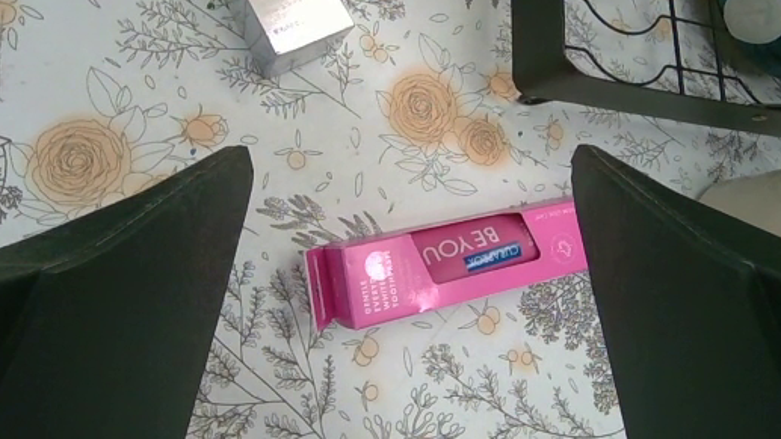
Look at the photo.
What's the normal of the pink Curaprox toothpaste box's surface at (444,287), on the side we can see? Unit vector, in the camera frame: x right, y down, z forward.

x=0.34, y=-0.06, z=-0.94

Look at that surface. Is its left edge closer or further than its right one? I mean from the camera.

Closer.

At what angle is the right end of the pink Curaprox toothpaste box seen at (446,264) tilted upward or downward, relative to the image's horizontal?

14 degrees up.

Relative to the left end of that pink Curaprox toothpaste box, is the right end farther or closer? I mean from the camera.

Farther.

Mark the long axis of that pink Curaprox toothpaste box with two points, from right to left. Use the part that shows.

(581,231) and (310,297)

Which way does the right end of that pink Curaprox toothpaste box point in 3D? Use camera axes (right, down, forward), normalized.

x=0.91, y=-0.17, z=0.37

